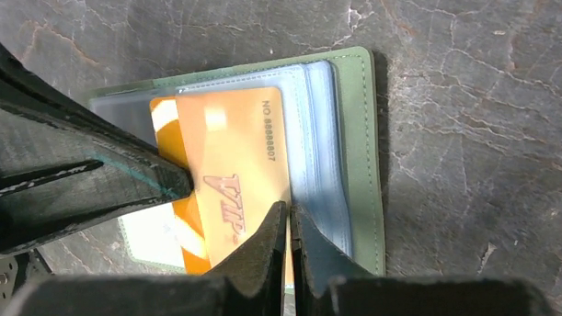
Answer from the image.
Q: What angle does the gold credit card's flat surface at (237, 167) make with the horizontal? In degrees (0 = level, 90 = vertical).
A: 15°.
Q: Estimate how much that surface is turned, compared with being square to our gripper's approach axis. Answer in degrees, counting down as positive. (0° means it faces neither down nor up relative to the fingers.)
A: -37
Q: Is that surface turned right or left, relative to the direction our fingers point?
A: Left.
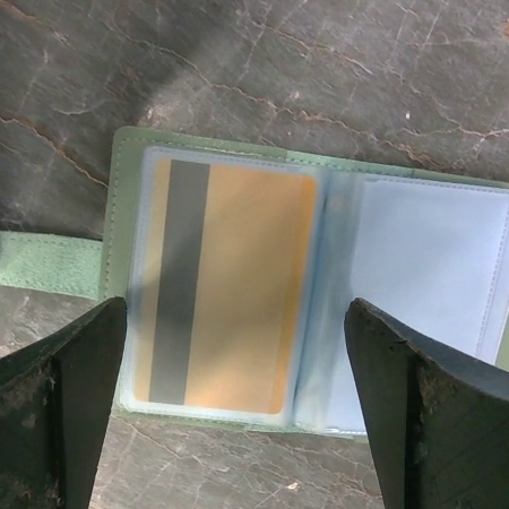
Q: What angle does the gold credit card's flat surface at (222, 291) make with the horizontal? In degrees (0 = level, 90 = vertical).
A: 1°.
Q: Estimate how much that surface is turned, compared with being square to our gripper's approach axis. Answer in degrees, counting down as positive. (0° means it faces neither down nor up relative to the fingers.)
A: -40
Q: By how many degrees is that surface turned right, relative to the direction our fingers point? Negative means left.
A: 0
